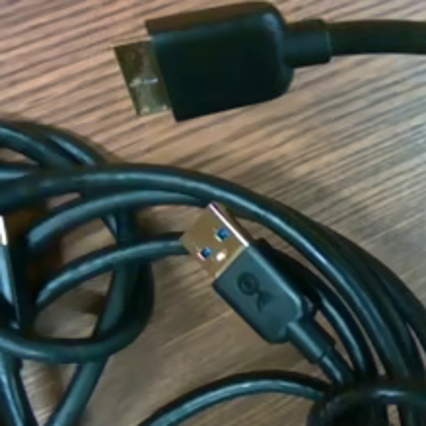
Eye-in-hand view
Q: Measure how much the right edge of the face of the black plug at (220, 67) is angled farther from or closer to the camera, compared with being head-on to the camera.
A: Farther by 7°.
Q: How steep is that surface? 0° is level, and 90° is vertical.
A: 36°.
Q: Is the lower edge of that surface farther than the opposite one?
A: Yes.
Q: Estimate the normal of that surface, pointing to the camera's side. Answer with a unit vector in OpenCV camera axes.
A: [0.11, 0.55, -0.83]
